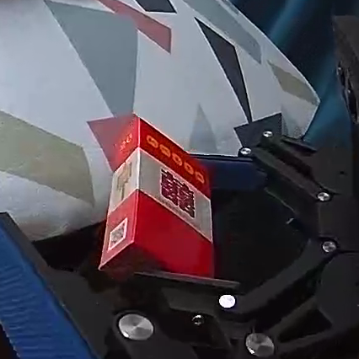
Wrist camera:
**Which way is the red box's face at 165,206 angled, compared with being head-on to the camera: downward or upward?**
upward

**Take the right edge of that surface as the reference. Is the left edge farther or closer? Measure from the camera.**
closer

